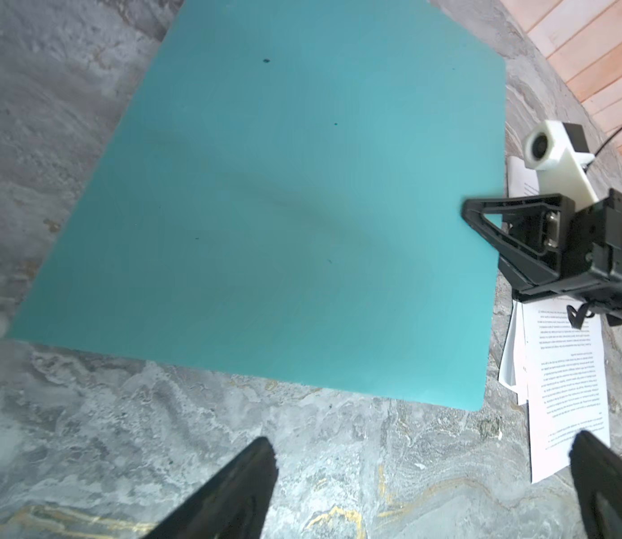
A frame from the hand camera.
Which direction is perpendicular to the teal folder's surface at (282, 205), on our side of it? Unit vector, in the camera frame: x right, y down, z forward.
x=0.10, y=-0.24, z=-0.97
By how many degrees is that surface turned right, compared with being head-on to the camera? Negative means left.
2
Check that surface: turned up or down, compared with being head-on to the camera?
Up.
